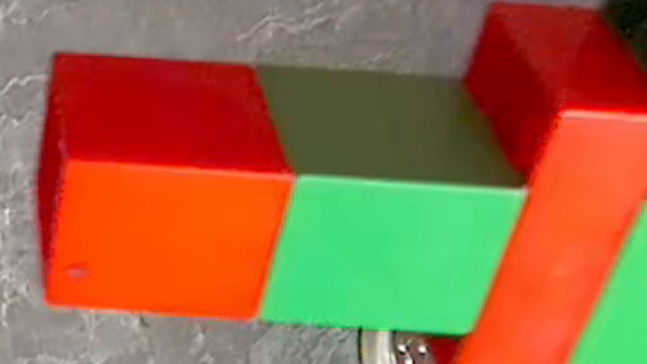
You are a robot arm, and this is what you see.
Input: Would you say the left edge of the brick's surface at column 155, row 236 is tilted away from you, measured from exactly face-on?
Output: no
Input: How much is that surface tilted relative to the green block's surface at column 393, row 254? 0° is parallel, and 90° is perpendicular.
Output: 1°
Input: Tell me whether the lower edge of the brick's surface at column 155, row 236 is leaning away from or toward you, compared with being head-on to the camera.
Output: away from me
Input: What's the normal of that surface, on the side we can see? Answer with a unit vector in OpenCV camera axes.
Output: [0.26, 0.55, -0.79]
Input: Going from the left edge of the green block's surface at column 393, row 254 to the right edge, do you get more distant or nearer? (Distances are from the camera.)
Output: more distant
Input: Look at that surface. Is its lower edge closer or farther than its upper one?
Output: farther
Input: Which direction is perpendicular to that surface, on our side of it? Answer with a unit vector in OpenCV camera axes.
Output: [0.26, 0.57, -0.78]
